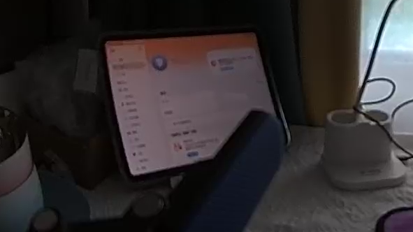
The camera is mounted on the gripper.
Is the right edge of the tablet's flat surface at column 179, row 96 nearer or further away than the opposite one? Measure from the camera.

Further away

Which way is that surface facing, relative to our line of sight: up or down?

Up

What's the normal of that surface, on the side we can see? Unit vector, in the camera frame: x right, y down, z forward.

x=0.35, y=-0.14, z=-0.92

